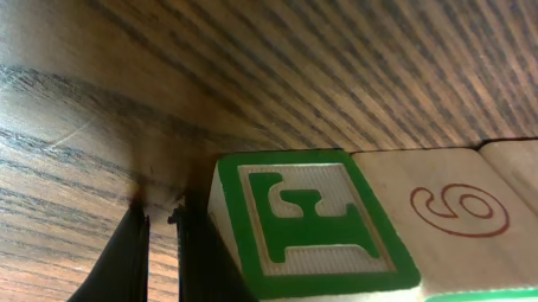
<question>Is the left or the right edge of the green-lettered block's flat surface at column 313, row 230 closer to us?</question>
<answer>Left.</answer>
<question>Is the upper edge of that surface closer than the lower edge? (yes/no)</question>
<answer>No.</answer>
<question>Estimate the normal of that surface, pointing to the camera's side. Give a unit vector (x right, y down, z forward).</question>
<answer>[0.21, -0.55, -0.81]</answer>
